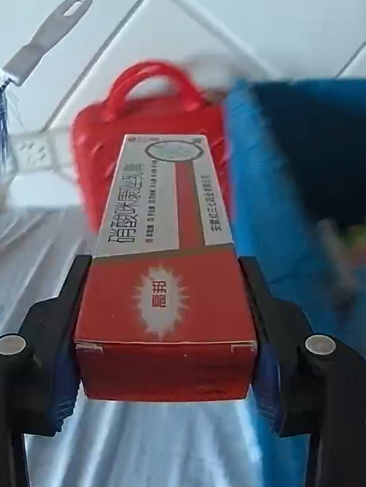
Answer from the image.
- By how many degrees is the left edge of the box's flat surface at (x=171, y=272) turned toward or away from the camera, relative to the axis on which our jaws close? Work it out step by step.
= Normal (right, down, forward): x=0.01, y=-0.80, z=-0.60
Line between the fingertips: x=1.00, y=0.00, z=0.05
Result: away by 1°
